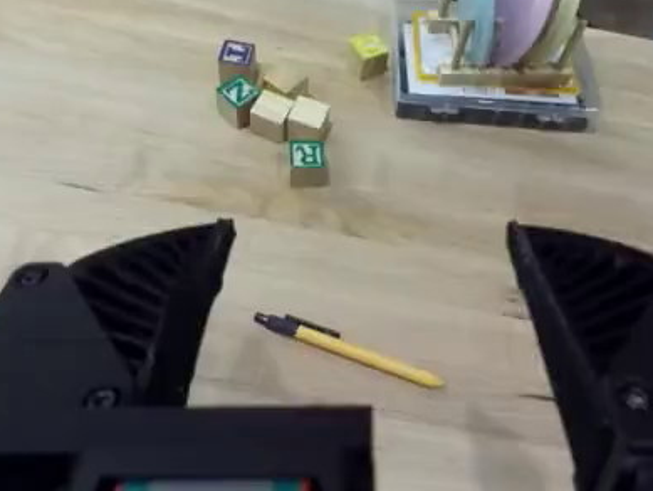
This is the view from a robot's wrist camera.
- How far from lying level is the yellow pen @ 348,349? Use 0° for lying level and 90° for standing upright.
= 0°
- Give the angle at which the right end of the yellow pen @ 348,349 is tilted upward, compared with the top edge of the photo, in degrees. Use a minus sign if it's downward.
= -22
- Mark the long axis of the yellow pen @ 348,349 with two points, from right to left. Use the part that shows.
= 443,387 and 256,312
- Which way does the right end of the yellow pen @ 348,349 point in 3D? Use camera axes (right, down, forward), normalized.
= x=0.93, y=0.36, z=-0.11
